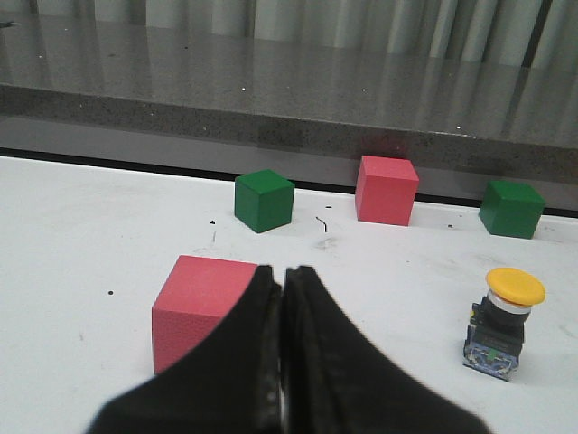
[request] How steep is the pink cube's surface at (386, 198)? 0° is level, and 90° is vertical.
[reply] 89 degrees
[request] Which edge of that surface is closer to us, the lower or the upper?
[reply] Upper
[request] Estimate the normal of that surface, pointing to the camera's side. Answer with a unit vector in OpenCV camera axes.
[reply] (-0.08, 0.49, -0.87)
